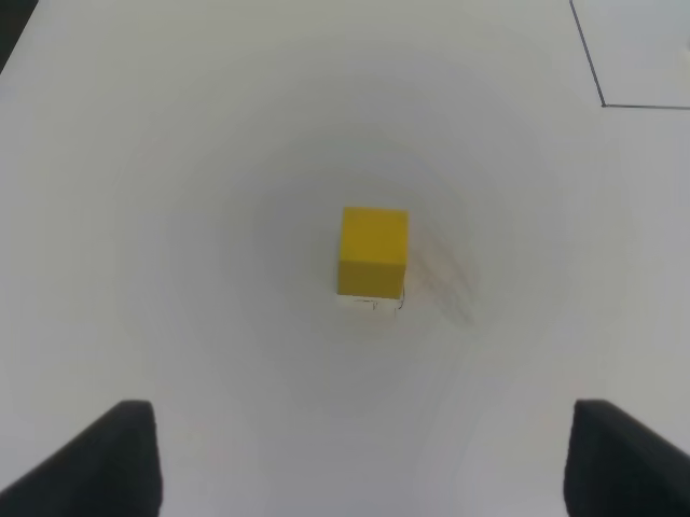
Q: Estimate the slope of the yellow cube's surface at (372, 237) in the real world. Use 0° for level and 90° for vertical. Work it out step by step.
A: Normal (right, down, forward): [-0.02, -0.51, -0.86]
Up: [0.01, -0.56, -0.83]
Result: 3 degrees
